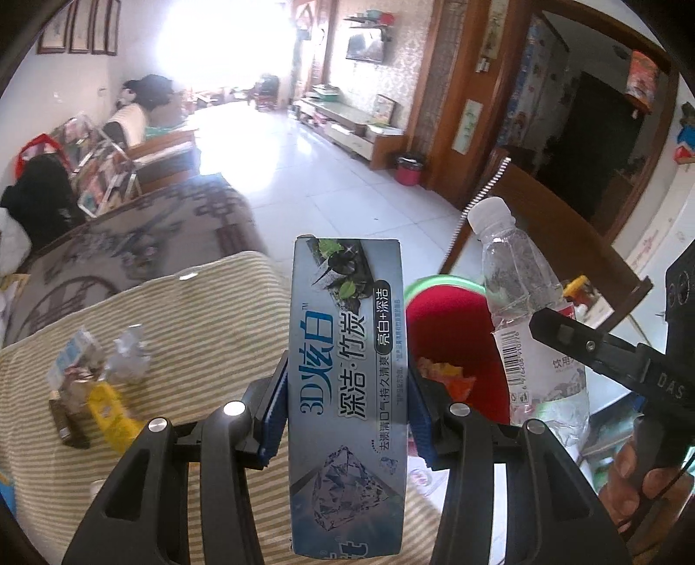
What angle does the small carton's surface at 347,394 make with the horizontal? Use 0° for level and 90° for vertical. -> 20 degrees.
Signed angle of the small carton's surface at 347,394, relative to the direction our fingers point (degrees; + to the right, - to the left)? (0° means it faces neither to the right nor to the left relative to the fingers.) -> 4
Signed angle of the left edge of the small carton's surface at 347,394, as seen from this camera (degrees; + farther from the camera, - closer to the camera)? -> -4
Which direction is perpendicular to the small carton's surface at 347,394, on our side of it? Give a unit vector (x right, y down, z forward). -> x=0.07, y=-0.37, z=-0.92
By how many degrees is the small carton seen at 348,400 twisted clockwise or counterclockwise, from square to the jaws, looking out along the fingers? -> 0 degrees.
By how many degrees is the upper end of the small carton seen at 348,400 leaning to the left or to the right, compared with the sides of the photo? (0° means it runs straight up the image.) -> 0 degrees.
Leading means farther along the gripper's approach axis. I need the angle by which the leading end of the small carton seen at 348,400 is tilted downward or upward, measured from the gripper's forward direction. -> 55 degrees upward.
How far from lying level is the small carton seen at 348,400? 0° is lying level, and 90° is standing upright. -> 19 degrees.
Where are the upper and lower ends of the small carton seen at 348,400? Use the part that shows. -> 349,235 and 347,559
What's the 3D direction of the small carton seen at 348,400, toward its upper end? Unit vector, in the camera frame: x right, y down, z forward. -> x=0.01, y=-0.93, z=0.38
